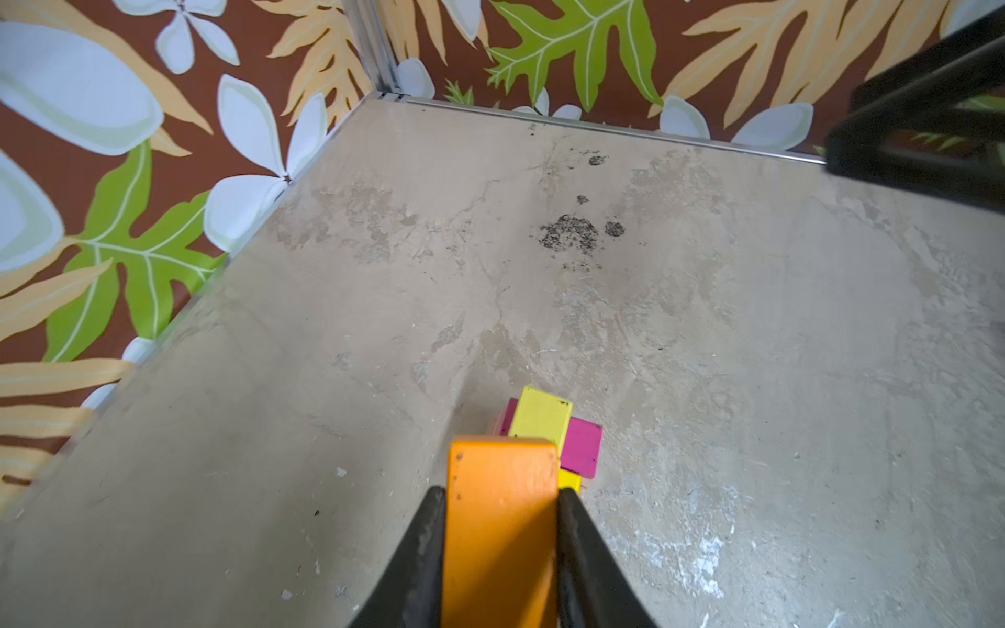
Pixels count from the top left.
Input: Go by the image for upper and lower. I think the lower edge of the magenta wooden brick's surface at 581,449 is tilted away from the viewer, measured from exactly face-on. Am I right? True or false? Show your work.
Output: Normal (right, down, forward): x=-0.04, y=-0.48, z=-0.88
Result: false
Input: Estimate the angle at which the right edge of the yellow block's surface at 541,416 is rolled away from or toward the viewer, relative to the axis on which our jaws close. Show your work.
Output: Normal (right, down, forward): x=-0.08, y=-0.50, z=-0.86
Line between the fingertips: x=1.00, y=0.00, z=0.02
Result: 6° toward
